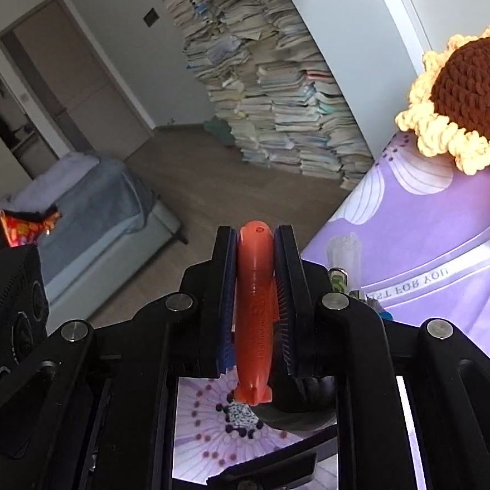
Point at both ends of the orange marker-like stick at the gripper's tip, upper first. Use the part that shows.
column 257, row 221 and column 254, row 405
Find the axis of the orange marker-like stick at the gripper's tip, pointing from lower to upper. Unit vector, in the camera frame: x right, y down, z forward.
[0.02, -0.99, 0.11]
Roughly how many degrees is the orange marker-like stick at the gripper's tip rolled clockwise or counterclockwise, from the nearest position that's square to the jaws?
clockwise by 1 deg
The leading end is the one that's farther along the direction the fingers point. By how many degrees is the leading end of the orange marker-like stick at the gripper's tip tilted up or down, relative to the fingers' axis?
up by 52 deg
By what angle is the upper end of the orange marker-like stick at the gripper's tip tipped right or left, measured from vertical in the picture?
right by 1 deg
